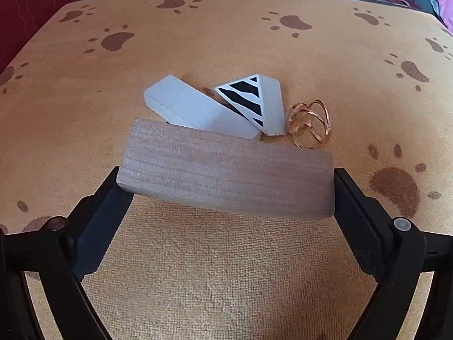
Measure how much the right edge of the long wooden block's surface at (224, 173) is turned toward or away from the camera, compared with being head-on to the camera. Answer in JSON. {"direction": "away", "degrees": 5}
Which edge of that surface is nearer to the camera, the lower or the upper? the lower edge
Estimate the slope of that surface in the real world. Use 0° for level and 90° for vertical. 17°
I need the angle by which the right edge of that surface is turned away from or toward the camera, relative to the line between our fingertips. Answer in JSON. {"direction": "away", "degrees": 5}
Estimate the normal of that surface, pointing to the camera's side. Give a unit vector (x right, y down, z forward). x=0.10, y=-0.25, z=-0.96
